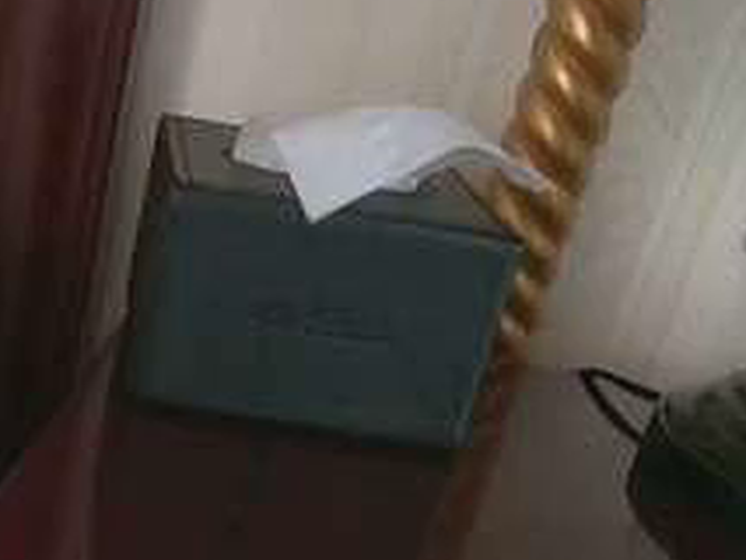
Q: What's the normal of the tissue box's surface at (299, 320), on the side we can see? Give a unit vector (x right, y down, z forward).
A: (0.19, 0.37, -0.91)
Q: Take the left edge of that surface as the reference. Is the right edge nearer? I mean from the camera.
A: no
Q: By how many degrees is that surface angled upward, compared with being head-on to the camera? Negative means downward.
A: -23
